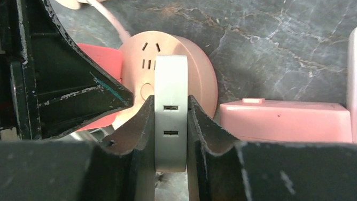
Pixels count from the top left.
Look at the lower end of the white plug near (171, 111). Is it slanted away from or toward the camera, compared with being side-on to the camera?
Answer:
away
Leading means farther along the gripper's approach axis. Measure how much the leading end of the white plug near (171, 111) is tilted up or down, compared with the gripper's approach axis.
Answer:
39 deg up
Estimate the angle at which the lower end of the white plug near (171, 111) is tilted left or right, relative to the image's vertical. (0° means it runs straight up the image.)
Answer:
0 deg
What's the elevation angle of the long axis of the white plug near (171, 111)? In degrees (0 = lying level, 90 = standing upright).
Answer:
3 deg
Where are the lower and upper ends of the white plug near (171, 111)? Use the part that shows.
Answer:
(171, 172) and (171, 55)
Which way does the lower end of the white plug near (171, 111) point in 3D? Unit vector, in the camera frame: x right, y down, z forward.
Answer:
(0.00, 0.99, 0.11)
